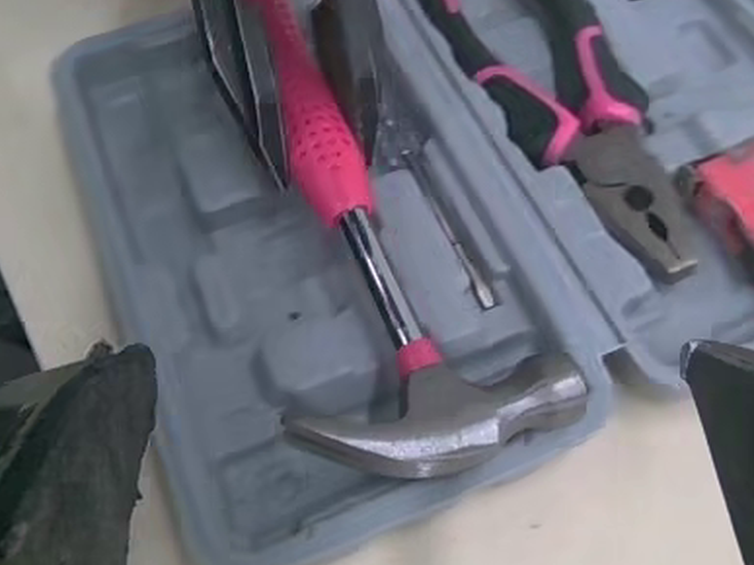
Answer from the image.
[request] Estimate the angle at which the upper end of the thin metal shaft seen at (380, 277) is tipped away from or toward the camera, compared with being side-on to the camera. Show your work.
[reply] Ends: upper (350, 211); lower (410, 343)
Axis, lower to upper (right, down, forward): x=-0.40, y=-0.88, z=0.26
Result: Away by 15 deg
